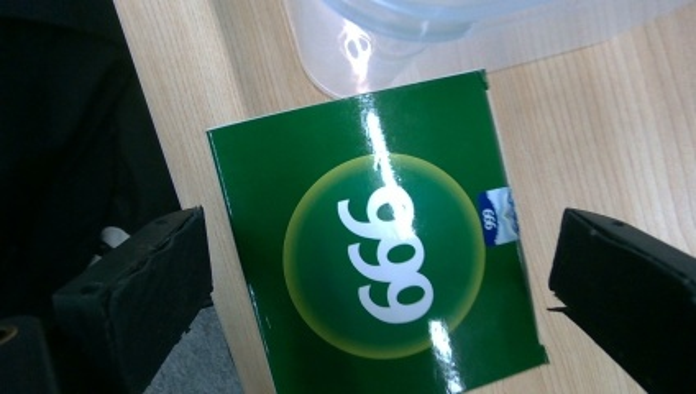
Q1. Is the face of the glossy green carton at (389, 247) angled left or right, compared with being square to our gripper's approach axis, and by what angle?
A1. right by 6 degrees

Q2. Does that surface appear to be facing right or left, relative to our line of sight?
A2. right

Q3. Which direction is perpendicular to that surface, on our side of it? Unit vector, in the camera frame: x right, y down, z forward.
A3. x=0.10, y=0.01, z=-0.99

